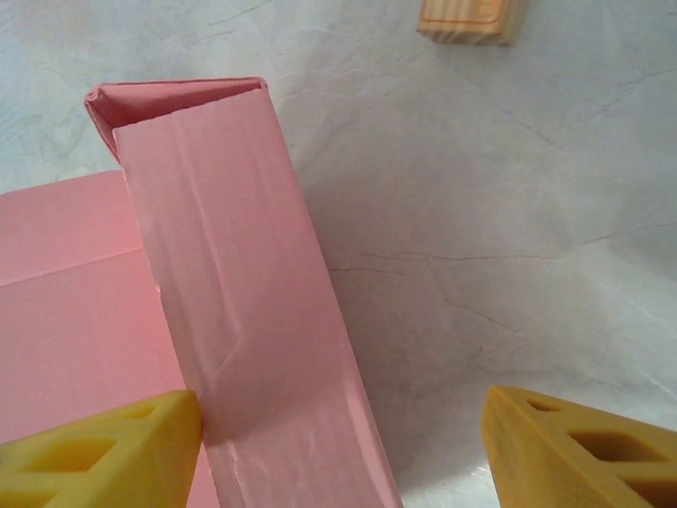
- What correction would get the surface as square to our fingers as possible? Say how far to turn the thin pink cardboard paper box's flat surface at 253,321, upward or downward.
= Turn it 35° down
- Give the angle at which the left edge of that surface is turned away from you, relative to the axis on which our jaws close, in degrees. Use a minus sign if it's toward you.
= -3
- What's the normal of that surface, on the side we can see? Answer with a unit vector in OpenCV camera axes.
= (0.05, -0.15, -0.99)
